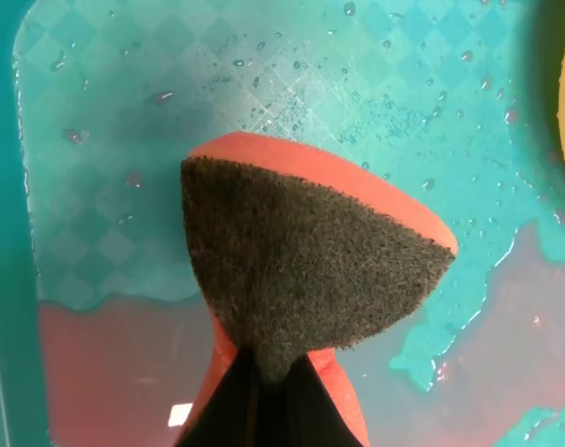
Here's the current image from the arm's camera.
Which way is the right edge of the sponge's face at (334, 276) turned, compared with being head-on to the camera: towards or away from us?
away from us
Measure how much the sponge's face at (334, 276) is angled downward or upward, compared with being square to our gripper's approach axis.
17 deg upward
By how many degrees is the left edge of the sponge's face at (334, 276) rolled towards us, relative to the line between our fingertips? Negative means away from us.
7
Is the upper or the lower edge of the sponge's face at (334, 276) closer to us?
the upper edge
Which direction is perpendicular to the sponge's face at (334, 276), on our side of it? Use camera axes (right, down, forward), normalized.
[0.16, 0.16, -0.97]
